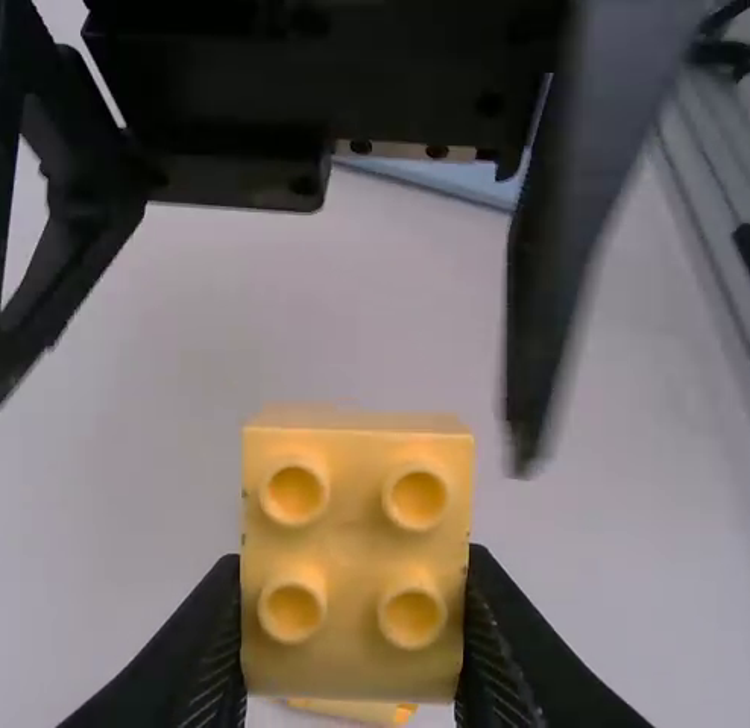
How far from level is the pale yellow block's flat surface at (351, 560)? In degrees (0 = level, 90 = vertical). 42°.
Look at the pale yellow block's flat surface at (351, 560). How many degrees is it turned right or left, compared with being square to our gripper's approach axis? Left by 1°.
